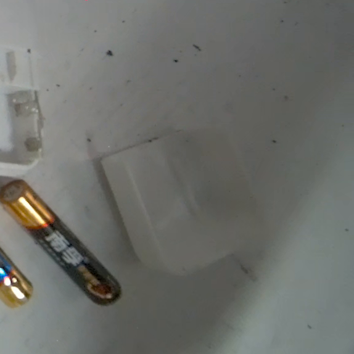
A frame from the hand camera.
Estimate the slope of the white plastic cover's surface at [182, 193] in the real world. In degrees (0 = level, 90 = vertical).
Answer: 16°
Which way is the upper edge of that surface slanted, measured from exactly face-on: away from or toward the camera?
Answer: away
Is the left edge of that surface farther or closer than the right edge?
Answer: closer
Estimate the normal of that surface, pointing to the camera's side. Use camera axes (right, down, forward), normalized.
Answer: (0.76, -0.36, -0.54)
